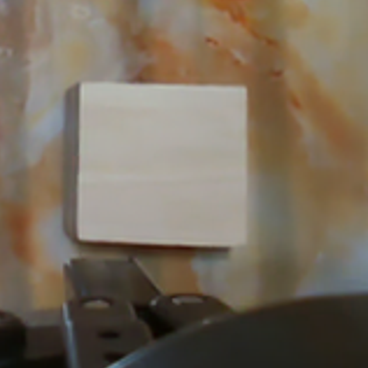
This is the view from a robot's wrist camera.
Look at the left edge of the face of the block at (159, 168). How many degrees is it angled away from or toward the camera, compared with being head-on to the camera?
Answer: 12° toward
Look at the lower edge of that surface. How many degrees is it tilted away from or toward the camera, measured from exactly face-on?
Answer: 2° away
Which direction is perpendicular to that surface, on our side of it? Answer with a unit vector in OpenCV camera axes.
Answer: x=0.23, y=0.05, z=-0.97
